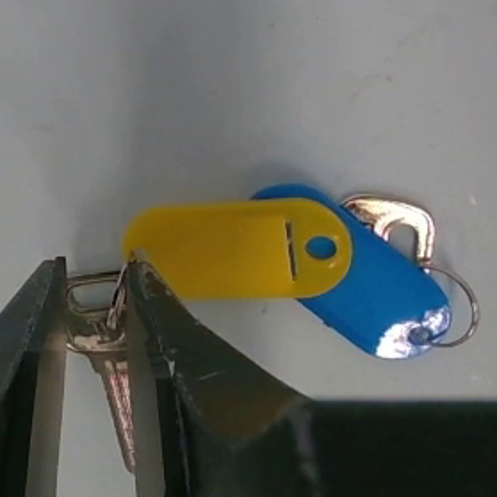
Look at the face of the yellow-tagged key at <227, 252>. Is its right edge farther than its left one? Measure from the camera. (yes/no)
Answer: No
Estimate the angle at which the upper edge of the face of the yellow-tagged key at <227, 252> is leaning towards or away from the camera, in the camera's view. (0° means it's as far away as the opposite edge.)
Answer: Towards by 13°
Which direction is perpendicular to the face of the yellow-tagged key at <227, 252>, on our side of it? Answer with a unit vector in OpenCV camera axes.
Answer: [-0.16, 0.21, -0.96]
